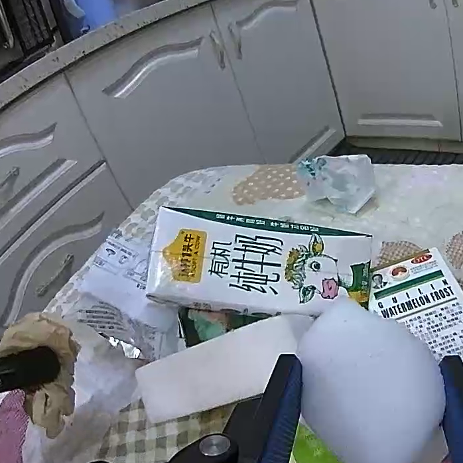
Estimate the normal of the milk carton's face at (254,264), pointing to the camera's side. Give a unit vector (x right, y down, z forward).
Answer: x=-0.01, y=-0.27, z=-0.96
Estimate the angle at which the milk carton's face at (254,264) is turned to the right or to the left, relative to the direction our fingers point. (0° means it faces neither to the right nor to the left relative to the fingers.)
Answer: 19° right.
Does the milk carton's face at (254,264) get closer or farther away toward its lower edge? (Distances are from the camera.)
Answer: Closer.
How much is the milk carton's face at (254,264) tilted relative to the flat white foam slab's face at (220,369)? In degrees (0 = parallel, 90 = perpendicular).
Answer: 21°.
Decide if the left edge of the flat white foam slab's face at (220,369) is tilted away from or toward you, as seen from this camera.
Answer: Away.
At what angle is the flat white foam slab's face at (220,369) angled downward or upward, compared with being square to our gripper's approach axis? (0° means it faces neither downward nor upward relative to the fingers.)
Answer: 34° up.
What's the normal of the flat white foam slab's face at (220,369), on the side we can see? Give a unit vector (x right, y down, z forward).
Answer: x=-0.33, y=-0.40, z=-0.85
